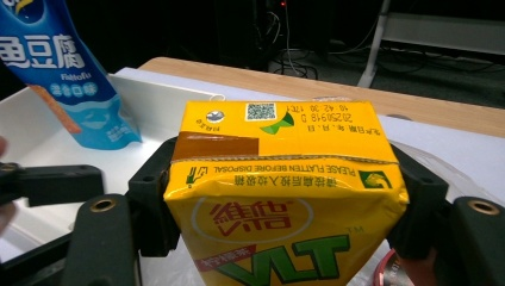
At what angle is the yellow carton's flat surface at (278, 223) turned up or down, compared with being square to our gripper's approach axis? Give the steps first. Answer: Normal (right, down, forward): x=-0.03, y=0.62, z=-0.79
Fingers: x=-0.01, y=-0.31, z=0.95
Result: 20 deg down
